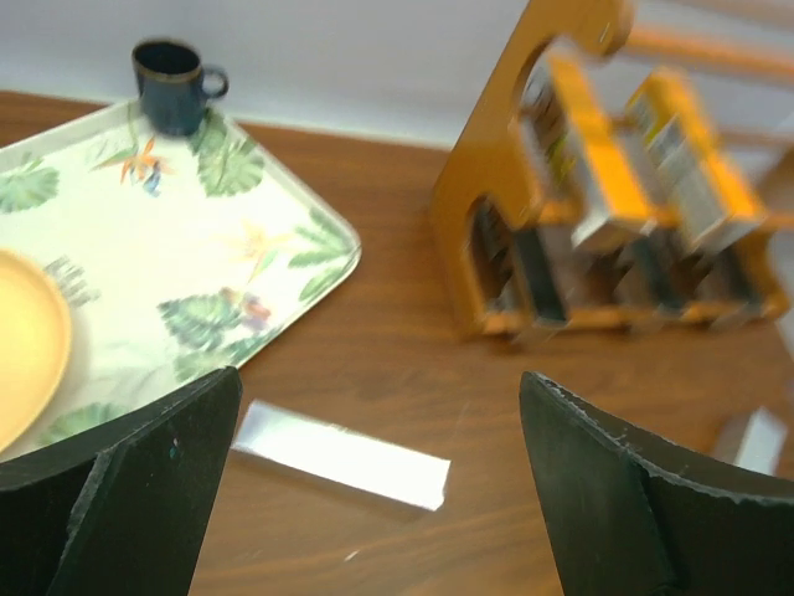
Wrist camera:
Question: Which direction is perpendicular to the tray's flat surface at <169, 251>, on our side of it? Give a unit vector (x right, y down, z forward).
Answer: (0.28, -0.49, -0.83)

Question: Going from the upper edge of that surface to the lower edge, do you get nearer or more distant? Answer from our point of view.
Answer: nearer

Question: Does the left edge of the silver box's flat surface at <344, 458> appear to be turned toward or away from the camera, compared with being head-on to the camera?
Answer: toward

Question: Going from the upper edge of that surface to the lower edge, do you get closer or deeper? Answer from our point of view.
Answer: closer

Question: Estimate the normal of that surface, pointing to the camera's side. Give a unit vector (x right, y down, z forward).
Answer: (0.27, -0.48, -0.83)

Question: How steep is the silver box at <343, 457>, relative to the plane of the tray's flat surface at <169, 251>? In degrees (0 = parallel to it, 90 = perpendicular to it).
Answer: 0°

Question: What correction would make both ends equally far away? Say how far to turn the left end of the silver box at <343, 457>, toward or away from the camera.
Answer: turn it 7° away from the camera

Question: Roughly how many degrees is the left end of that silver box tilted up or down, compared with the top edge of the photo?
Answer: 18° up

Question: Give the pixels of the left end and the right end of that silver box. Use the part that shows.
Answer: <240, 423> and <446, 491>

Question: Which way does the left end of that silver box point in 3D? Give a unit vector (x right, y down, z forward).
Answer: (-0.93, -0.35, -0.10)

